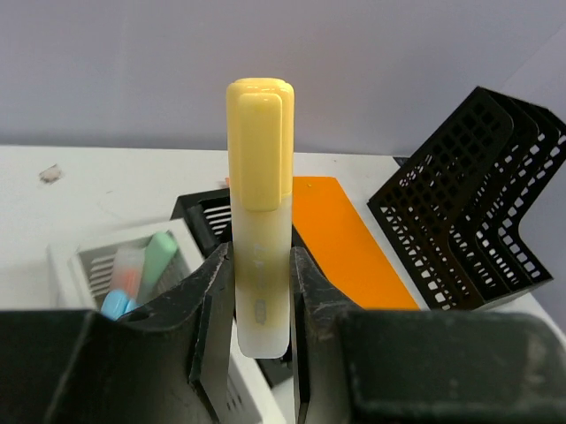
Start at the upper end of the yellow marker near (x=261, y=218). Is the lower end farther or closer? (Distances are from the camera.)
farther
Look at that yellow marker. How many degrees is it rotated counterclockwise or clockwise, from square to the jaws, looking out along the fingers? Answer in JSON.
{"direction": "none", "degrees": 0}
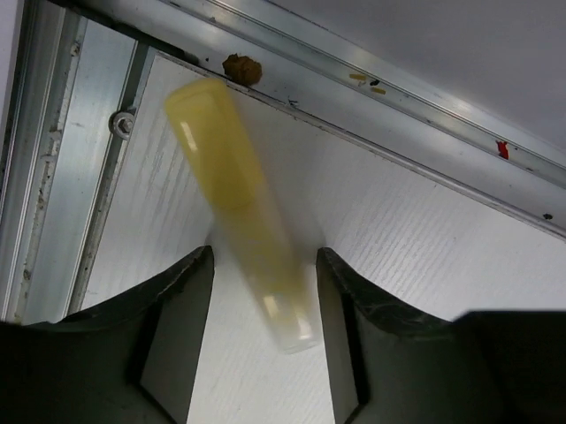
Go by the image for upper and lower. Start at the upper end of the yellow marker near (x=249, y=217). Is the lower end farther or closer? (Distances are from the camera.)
farther
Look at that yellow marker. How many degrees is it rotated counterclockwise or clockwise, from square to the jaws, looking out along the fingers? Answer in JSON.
{"direction": "CCW", "degrees": 24}
